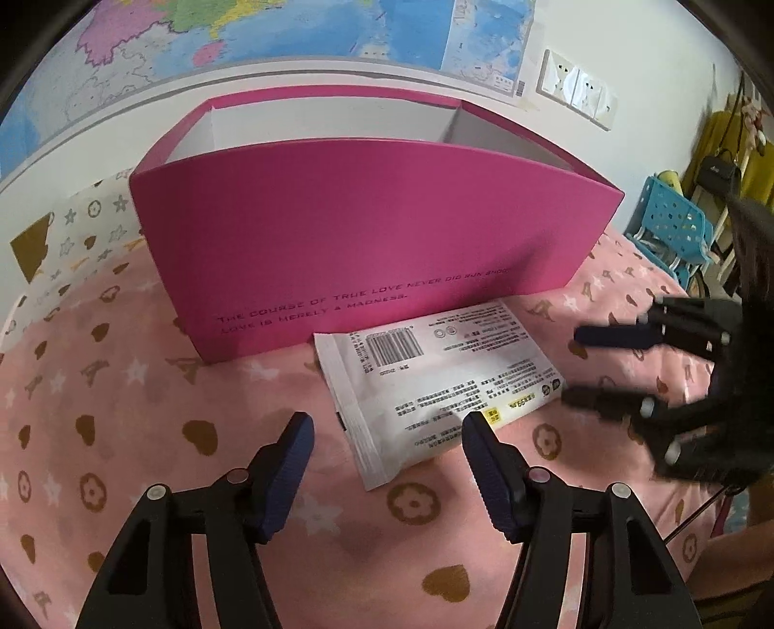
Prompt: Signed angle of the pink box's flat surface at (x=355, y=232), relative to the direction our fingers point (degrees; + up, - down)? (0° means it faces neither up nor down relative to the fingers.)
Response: -40

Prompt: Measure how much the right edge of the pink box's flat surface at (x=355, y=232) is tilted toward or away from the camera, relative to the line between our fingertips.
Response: 22 degrees away.

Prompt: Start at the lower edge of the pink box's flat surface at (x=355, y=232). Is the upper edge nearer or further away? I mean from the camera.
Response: Nearer.

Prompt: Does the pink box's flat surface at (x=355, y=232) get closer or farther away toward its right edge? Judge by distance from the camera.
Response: Farther away.

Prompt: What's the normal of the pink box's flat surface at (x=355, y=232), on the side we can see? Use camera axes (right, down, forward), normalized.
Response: [0.37, 0.73, -0.58]

